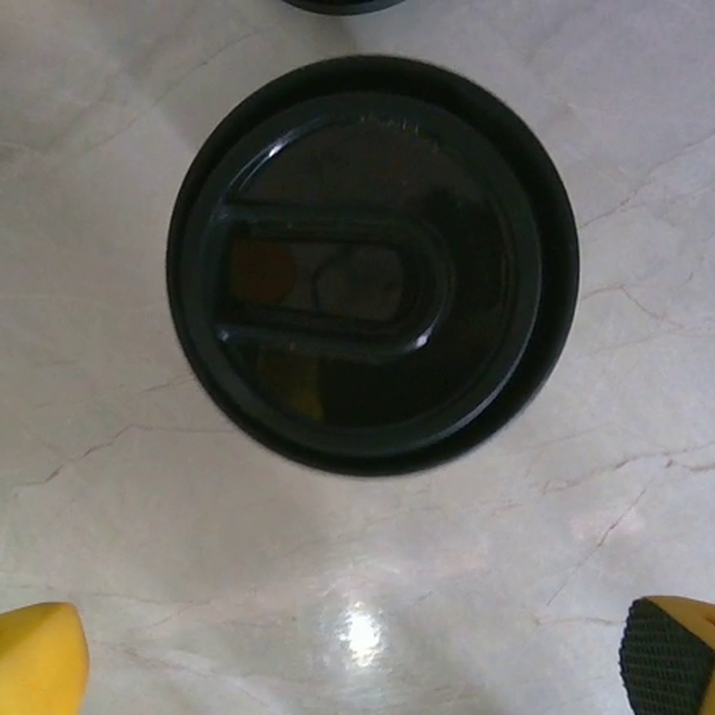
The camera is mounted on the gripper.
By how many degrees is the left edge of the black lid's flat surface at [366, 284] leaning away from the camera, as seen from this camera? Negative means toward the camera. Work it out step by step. Normal (right, down, forward): [-0.12, 0.16, -0.98]
Result: 6
